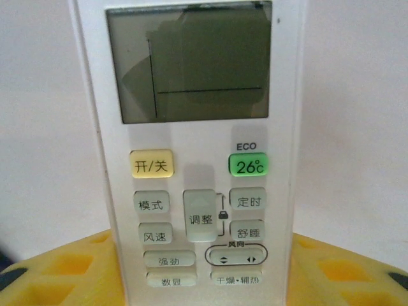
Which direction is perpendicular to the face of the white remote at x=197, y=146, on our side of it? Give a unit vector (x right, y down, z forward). x=-0.04, y=0.26, z=-0.96
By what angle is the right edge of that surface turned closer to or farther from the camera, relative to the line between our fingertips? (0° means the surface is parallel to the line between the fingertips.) closer by 2 degrees
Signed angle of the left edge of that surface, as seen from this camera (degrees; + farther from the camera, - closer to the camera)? 4
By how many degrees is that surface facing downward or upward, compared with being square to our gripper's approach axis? up by 12 degrees
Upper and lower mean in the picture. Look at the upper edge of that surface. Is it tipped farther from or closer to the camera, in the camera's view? closer
